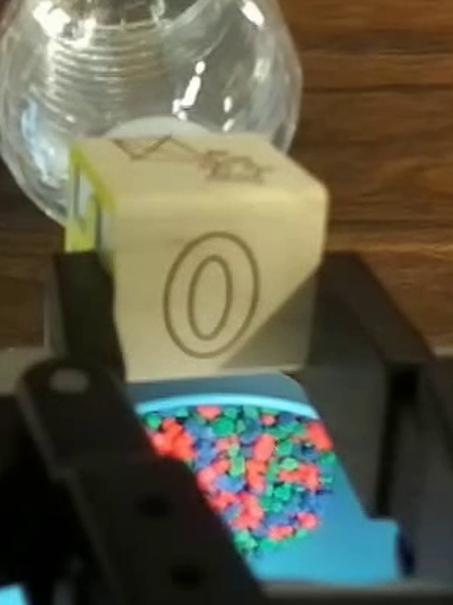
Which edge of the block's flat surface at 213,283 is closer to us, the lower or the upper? Upper.
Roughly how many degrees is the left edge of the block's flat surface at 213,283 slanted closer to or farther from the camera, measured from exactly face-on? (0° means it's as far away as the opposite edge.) 15° closer.
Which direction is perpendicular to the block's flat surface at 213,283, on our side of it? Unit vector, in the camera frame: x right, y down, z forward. (0.24, 0.43, -0.87)
